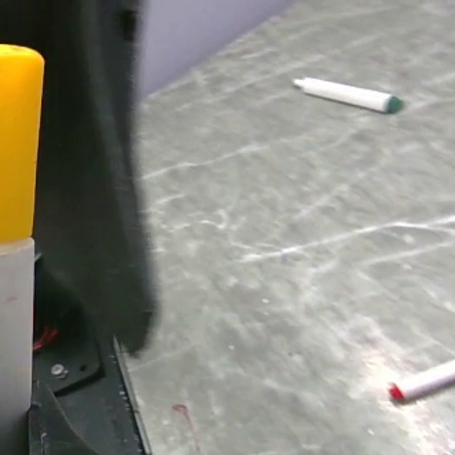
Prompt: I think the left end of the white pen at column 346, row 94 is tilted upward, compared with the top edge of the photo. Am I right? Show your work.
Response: Ends: left column 293, row 81; right column 403, row 107
Result: Yes

